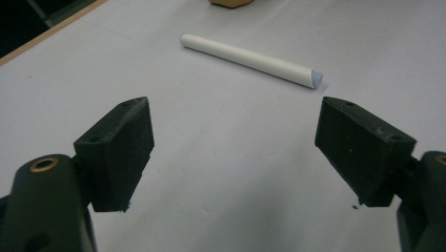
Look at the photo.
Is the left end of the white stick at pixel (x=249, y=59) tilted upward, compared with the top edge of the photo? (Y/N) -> Y
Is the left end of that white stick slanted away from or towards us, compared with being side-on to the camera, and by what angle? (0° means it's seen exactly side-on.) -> away by 35°
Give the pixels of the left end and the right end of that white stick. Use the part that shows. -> (x=180, y=38) and (x=320, y=81)
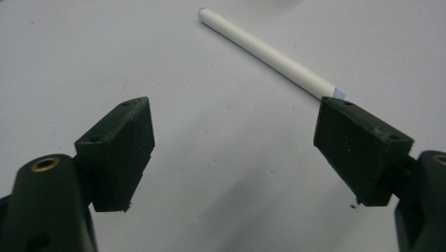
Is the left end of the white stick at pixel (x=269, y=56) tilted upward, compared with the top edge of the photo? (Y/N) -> Y
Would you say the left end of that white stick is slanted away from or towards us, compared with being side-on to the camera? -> away
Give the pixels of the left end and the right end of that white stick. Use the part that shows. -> (x=199, y=11) and (x=340, y=101)
